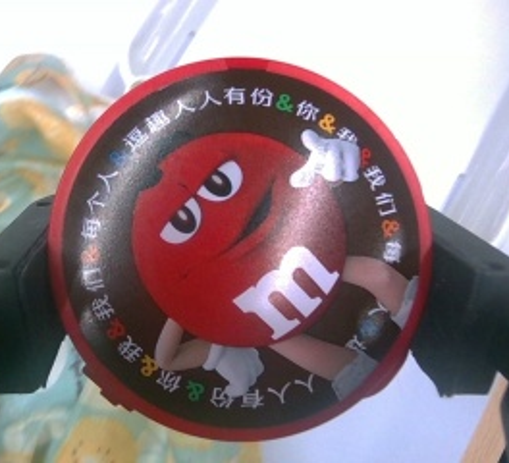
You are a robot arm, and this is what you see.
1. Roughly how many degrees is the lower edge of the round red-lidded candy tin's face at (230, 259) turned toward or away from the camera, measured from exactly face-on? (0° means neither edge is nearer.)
away by 8 deg
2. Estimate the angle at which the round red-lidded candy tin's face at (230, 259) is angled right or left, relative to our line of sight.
right by 3 deg
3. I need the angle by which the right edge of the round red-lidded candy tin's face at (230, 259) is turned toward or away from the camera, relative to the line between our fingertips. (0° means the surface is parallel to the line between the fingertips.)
toward by 1 deg
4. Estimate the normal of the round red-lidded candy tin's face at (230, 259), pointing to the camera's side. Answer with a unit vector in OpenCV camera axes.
(0.11, 0.07, -0.99)
